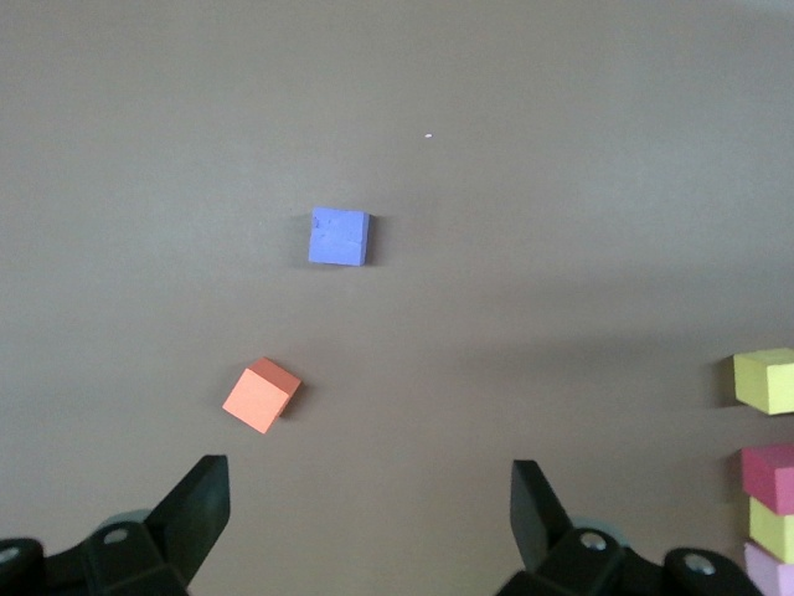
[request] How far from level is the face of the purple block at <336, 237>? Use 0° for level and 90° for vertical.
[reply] 0°.
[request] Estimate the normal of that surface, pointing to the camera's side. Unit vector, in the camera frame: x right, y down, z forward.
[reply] x=-0.03, y=0.10, z=-0.99
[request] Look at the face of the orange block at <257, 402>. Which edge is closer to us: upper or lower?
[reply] Upper.
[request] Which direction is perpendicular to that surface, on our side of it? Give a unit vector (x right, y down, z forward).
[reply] x=-0.03, y=0.11, z=-0.99
